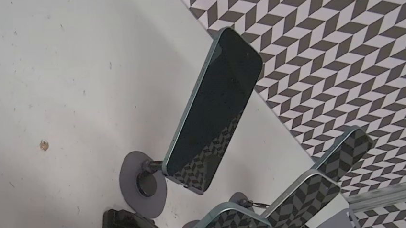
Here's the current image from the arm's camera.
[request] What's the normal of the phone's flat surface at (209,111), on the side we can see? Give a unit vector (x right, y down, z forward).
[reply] (0.66, 0.07, -0.75)
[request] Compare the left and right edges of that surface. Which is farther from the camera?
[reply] Right.
